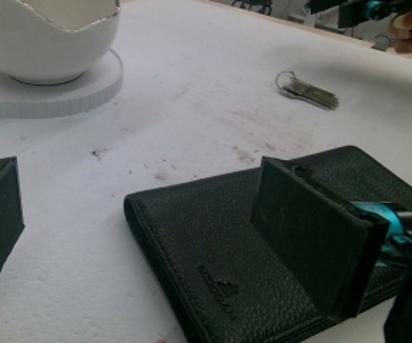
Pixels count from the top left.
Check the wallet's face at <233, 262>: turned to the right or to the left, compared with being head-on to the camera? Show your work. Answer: Normal (right, down, forward): x=0.28, y=-0.73, z=-0.63
Result: right
